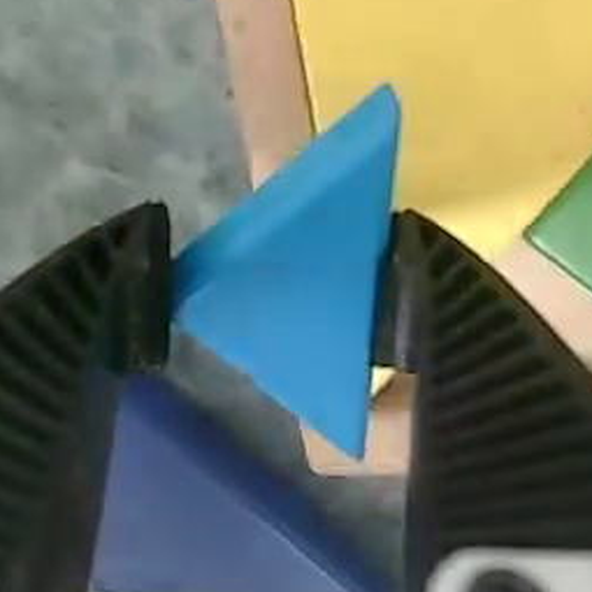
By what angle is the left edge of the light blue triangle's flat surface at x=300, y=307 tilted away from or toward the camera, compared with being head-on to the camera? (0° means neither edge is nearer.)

Toward the camera by 4 deg.

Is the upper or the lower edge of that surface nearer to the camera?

The upper edge.

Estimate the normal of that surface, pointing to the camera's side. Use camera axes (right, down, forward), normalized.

[0.06, 0.48, -0.88]

